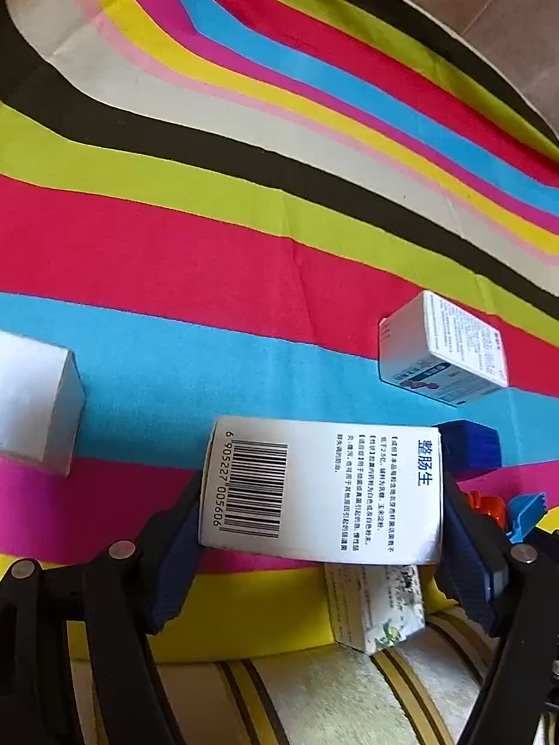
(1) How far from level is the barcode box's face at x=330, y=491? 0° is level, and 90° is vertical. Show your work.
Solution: Normal (right, down, forward): (-0.13, -0.40, -0.91)
Up: (0.41, -0.34, -0.85)
Result: 31°.
